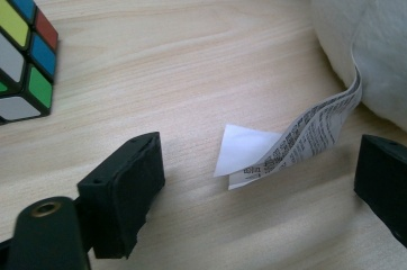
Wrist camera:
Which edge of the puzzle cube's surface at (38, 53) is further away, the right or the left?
The right edge
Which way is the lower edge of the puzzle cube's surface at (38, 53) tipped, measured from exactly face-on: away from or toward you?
Toward me
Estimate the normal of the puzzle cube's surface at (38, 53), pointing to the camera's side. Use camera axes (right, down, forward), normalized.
x=0.98, y=-0.22, z=0.00
